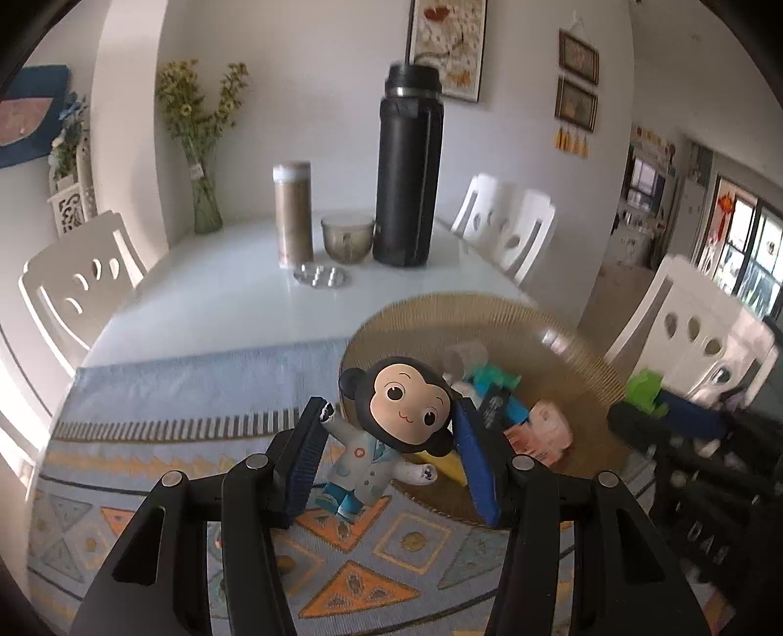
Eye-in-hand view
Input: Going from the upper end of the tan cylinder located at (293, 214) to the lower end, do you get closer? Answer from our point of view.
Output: no
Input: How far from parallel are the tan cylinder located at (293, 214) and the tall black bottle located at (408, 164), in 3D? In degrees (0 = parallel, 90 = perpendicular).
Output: 3 deg
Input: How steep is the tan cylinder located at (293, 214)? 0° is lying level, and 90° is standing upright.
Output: 89 deg
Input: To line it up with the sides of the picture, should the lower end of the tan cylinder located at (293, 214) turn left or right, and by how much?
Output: turn it 4 deg left
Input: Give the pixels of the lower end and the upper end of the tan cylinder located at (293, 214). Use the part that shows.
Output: (298, 266) and (290, 162)
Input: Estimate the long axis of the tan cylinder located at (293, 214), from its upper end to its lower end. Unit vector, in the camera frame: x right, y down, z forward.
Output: (-0.05, 0.83, 0.56)
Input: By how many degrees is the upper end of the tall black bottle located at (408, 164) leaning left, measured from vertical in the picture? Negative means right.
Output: -2
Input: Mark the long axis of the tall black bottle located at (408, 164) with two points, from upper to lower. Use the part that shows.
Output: (411, 63) and (404, 267)
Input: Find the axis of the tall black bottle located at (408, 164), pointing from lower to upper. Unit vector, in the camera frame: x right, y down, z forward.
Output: (0.02, -0.85, -0.52)
